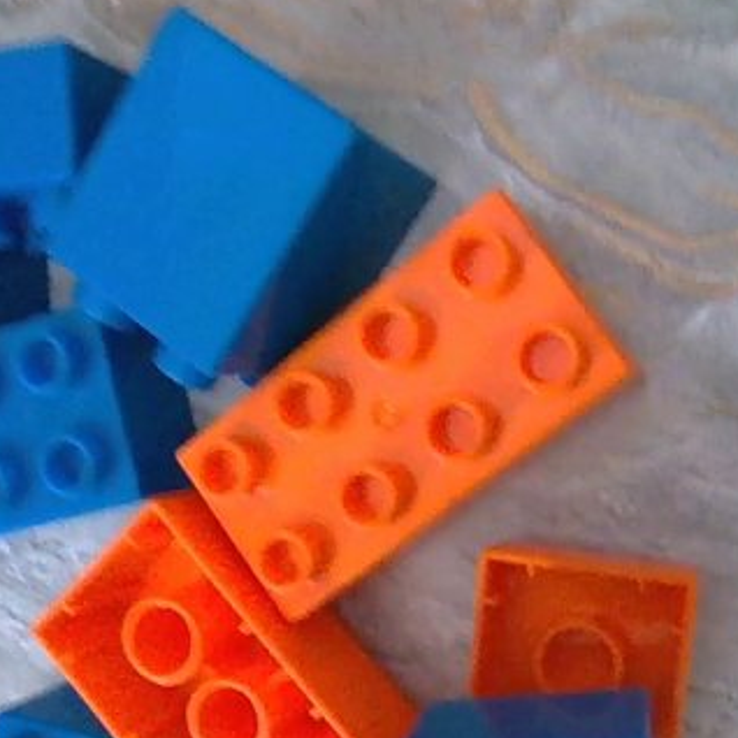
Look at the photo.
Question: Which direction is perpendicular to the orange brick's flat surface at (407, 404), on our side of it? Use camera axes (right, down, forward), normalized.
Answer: x=-0.38, y=0.00, z=-0.92

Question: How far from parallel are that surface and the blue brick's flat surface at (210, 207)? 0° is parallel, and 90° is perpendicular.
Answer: 1 deg

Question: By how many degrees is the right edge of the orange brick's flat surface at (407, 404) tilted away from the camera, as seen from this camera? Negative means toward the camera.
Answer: -20

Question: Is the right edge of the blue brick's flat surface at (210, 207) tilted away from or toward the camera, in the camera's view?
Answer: toward the camera

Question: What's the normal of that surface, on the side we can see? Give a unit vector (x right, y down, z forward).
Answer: x=-0.40, y=-0.01, z=-0.92

